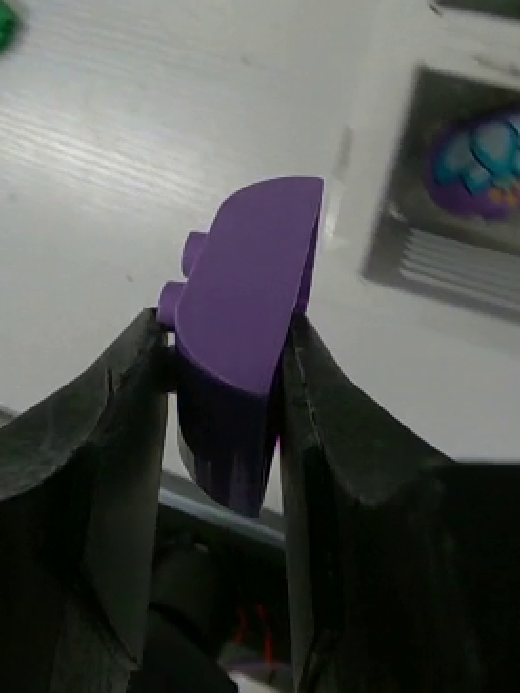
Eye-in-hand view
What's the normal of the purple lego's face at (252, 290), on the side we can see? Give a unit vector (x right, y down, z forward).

x=0.03, y=-0.55, z=-0.83

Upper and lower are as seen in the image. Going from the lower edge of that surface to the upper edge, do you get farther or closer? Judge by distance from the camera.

Farther.

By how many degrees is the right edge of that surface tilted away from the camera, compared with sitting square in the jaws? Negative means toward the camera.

1

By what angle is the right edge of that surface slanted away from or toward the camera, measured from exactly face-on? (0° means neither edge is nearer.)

1 degree away from the camera.

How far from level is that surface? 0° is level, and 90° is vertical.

58 degrees.

